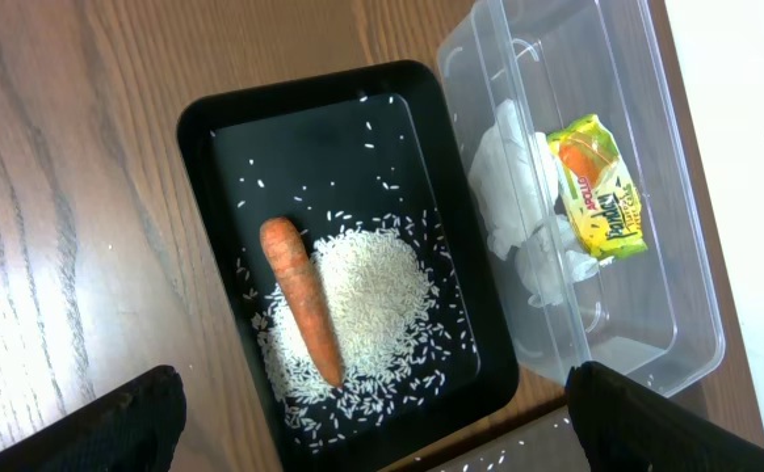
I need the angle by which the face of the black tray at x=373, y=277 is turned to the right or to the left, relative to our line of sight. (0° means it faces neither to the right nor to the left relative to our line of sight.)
18° right

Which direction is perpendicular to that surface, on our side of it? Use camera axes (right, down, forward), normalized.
[0.33, -0.03, -0.94]

